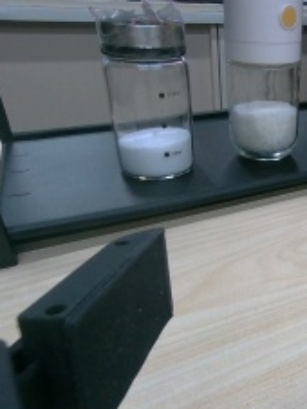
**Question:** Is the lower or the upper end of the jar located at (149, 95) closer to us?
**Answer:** Upper

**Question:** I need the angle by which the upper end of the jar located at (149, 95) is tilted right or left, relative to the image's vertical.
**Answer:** 8 degrees left

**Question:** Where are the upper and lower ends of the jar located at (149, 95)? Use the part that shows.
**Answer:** (137, 2) and (160, 178)

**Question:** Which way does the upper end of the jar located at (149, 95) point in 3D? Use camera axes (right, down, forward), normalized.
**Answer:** x=-0.12, y=-0.91, z=-0.40

